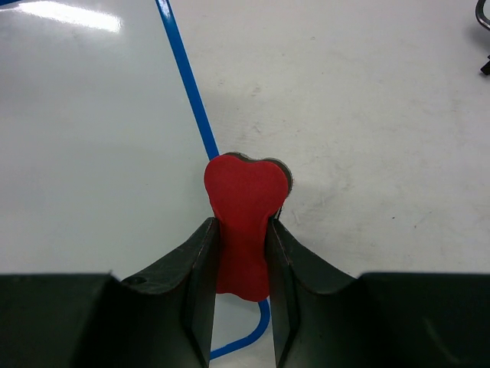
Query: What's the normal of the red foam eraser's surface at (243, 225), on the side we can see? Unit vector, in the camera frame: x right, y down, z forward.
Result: x=-0.13, y=0.16, z=-0.98
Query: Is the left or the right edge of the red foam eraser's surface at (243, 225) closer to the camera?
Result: The right edge
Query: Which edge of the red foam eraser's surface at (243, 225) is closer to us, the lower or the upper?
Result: The upper edge
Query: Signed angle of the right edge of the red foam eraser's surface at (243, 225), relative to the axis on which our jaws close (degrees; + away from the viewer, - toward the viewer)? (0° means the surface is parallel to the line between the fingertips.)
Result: -8
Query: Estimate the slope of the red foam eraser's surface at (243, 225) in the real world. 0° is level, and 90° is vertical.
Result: 34°
